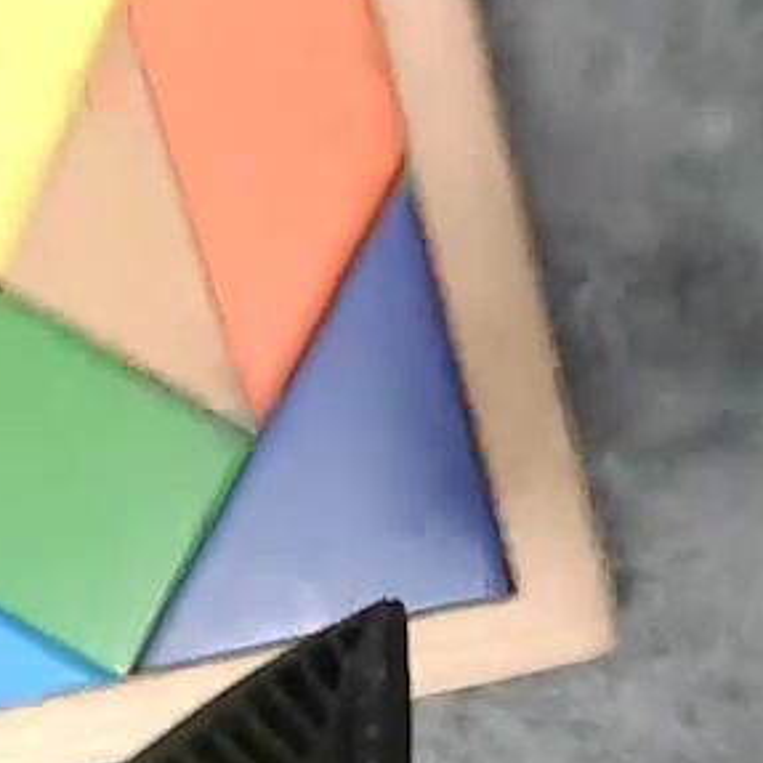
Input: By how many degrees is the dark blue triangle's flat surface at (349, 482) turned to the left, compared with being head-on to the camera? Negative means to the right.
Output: 13
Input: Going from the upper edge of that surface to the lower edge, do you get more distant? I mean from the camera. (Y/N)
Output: Y
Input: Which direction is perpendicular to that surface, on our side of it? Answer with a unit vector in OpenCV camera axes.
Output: x=-0.18, y=0.23, z=-0.96
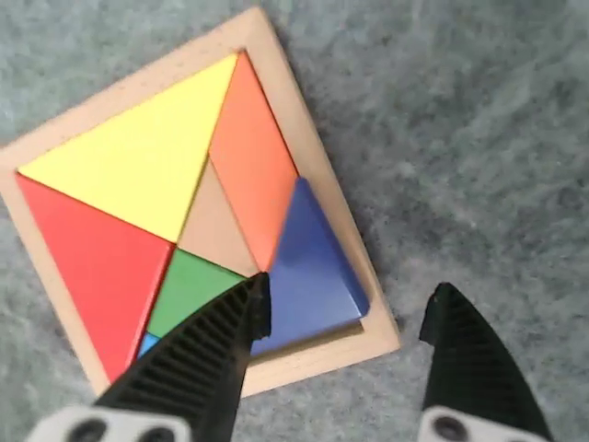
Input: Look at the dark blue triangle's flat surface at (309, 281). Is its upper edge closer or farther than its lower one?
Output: Closer.
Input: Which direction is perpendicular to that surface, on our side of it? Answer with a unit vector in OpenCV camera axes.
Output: x=-0.24, y=0.21, z=-0.95
